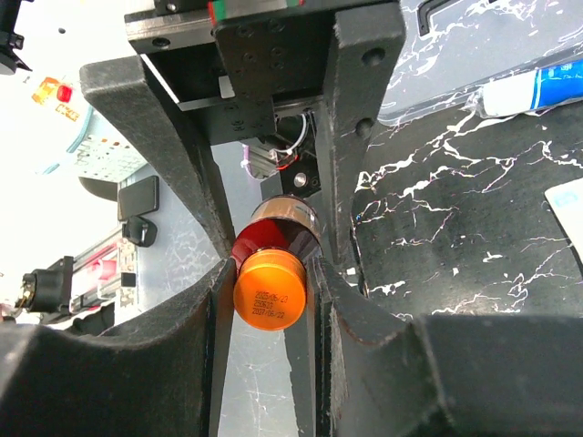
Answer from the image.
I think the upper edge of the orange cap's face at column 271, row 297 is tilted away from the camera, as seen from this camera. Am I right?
No
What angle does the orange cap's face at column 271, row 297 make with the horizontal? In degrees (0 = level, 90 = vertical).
46 degrees
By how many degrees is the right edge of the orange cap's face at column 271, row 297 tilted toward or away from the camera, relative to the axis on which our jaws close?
Toward by 4 degrees
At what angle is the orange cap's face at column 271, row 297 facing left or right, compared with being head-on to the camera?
Left by 6 degrees
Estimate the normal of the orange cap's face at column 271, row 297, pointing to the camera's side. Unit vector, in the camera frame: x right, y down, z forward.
(-0.05, 0.28, -0.96)
